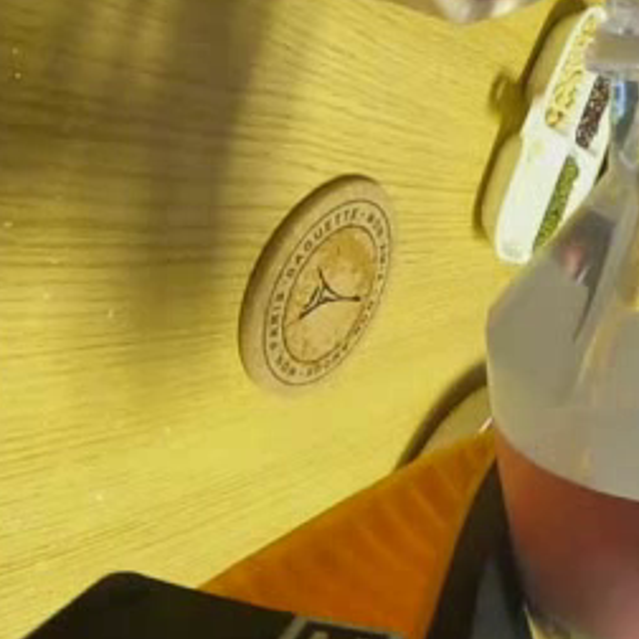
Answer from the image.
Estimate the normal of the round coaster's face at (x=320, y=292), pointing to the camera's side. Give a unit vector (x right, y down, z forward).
x=0.78, y=0.32, z=-0.53

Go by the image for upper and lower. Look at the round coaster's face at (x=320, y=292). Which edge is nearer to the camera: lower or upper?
upper

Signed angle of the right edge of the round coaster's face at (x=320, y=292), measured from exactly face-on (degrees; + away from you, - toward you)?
55

